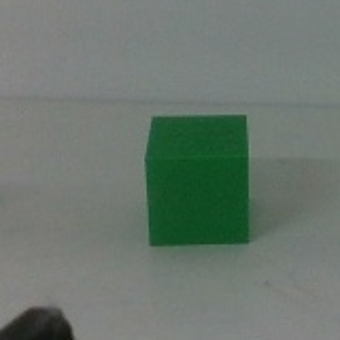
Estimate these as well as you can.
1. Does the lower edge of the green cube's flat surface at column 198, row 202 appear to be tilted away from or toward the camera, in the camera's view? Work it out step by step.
Normal (right, down, forward): x=0.02, y=0.49, z=-0.87
Result: away from the camera
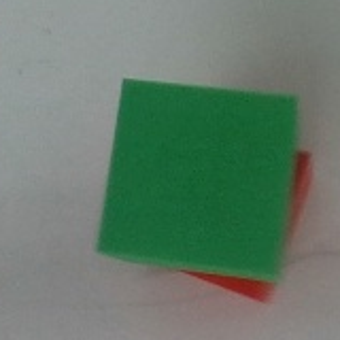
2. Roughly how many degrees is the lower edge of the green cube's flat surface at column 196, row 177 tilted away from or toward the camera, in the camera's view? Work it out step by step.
Normal (right, down, forward): x=-0.16, y=-0.11, z=-0.98
Result: toward the camera by 6 degrees
